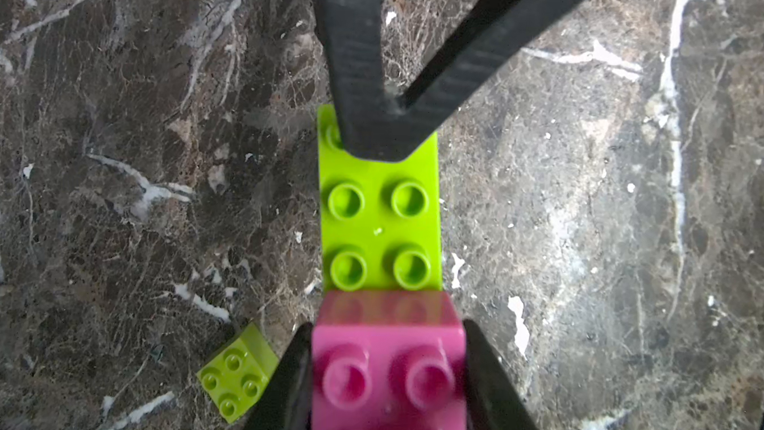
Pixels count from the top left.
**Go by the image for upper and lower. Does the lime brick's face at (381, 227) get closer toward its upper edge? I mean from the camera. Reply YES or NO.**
YES

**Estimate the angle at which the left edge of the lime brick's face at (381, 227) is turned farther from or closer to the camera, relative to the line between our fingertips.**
3 degrees farther

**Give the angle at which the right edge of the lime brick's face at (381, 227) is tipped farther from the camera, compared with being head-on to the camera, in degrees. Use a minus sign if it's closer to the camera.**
-2

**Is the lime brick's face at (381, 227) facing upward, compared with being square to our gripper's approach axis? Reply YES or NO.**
YES

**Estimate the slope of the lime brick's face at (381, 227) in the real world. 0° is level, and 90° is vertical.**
3 degrees

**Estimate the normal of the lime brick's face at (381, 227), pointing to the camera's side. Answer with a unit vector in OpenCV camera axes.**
(-0.04, 0.13, -0.99)

